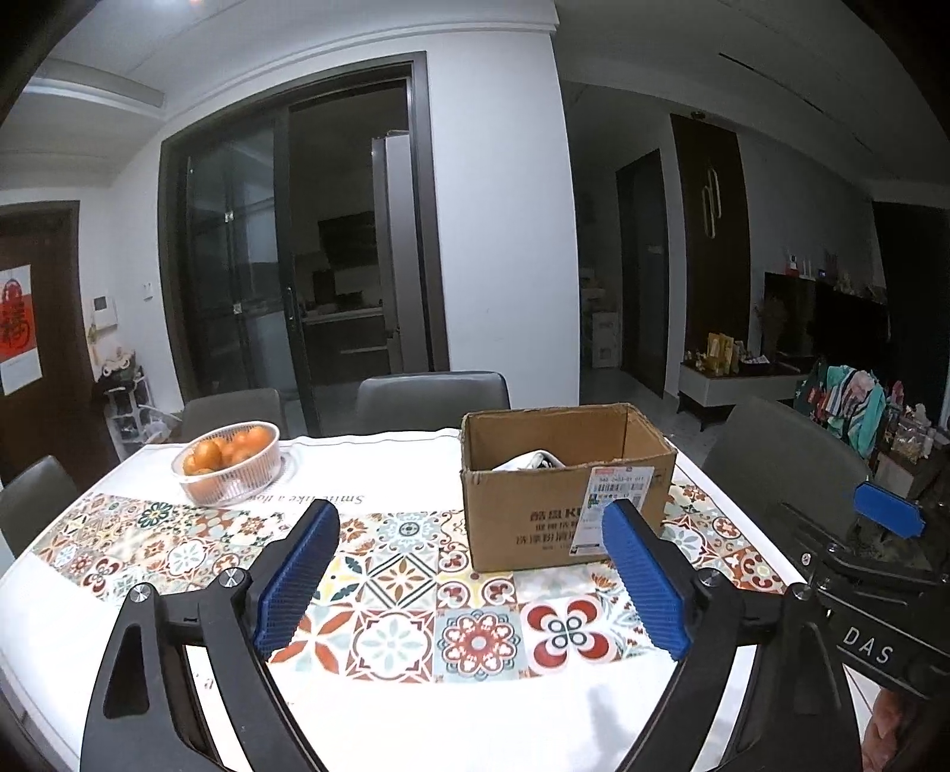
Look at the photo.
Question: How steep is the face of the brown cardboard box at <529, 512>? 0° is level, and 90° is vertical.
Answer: 88 degrees

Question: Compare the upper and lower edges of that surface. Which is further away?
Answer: lower

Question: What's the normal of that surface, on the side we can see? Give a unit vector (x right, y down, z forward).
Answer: (0.00, 0.34, -0.94)

